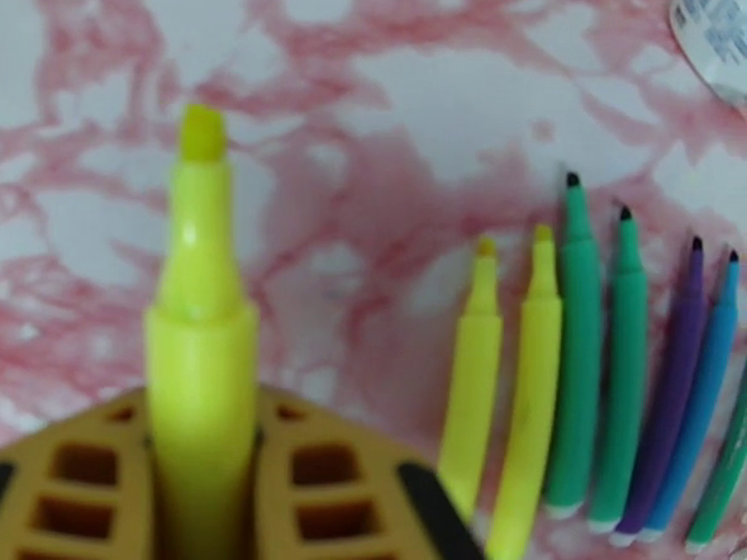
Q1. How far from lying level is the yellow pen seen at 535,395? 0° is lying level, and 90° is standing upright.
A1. 2°.

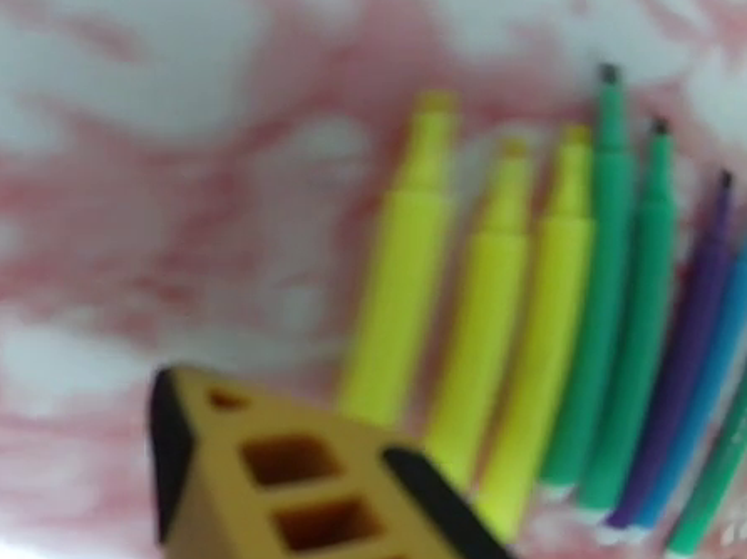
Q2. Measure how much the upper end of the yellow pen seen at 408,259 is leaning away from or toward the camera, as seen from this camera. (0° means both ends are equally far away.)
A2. 3° away.

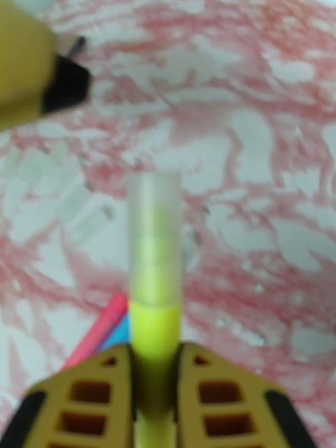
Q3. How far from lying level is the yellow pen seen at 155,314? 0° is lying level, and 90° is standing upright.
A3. 26°.

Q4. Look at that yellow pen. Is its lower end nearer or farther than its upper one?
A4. Farther.

